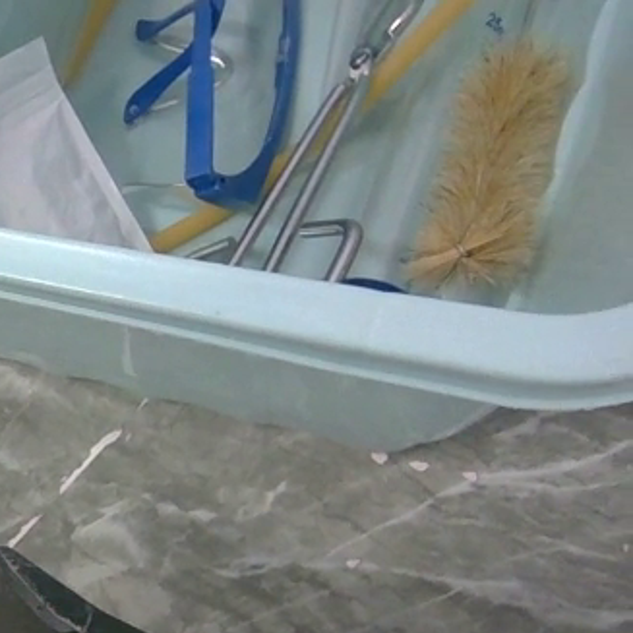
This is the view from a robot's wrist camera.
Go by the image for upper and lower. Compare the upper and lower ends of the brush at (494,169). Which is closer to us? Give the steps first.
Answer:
Ends: upper (530,35); lower (463,290)
Axis, lower to upper (right, down, forward): [0.19, -0.76, 0.62]
Result: the lower end
